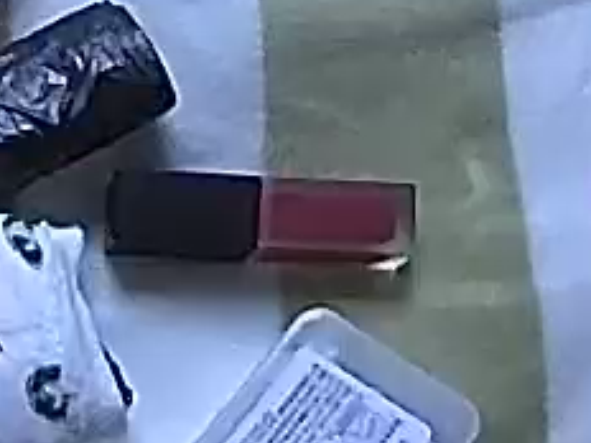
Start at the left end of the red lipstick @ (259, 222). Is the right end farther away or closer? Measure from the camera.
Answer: Farther away
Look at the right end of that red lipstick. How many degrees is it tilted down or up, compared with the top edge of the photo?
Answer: Down by 3°
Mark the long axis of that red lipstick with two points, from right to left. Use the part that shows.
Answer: (415, 228) and (104, 212)
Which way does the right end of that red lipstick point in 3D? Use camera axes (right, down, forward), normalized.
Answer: (0.98, 0.06, 0.19)
